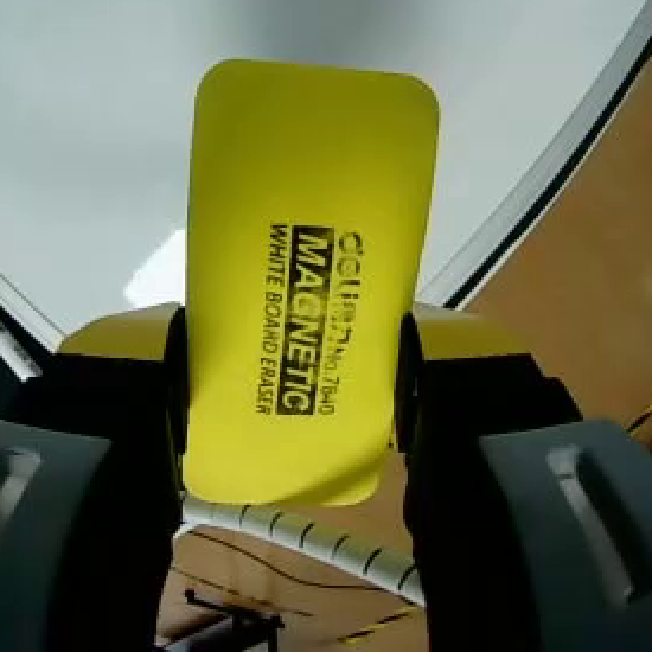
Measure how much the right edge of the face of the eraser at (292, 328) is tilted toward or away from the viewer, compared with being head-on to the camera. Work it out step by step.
Normal (right, down, forward): (0.15, 0.44, -0.89)
Result: 6 degrees away
